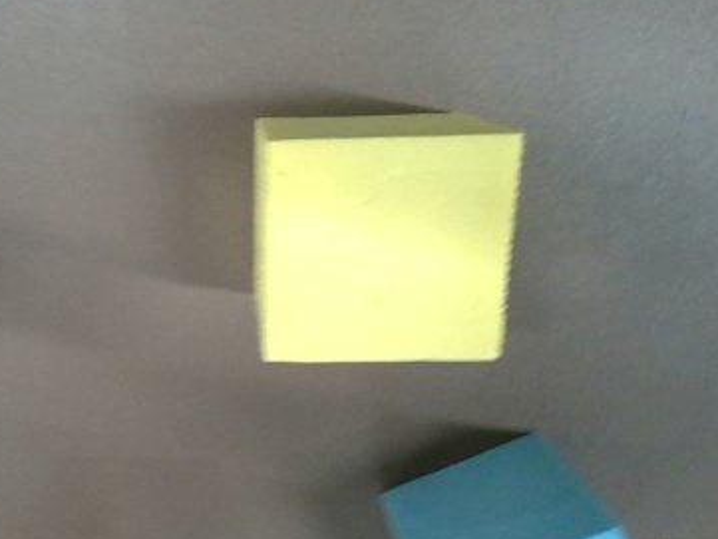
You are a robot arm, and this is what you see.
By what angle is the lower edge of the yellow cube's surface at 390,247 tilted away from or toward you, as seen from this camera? Away by 15 degrees.
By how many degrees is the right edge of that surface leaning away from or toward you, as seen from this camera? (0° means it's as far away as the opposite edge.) Away by 12 degrees.
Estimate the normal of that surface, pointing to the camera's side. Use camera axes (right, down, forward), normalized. x=0.16, y=0.28, z=-0.95
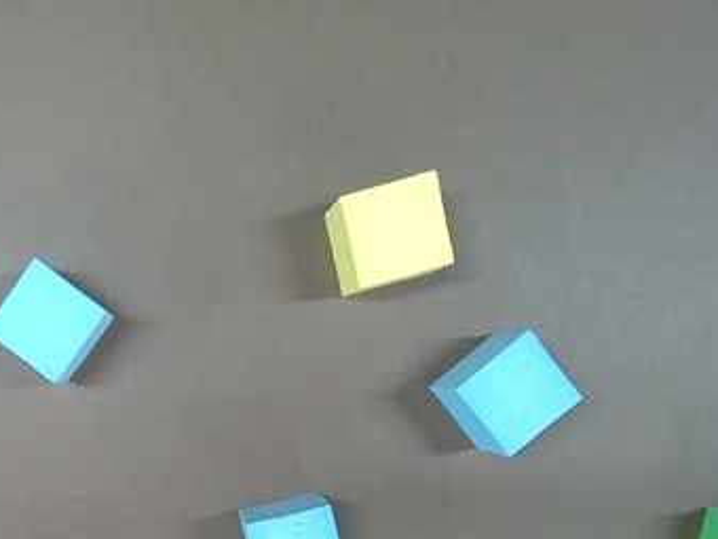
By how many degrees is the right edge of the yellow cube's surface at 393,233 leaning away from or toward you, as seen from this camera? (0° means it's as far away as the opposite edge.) Away by 14 degrees.
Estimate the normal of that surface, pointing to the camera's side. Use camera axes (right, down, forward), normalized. x=0.20, y=-0.10, z=-0.97
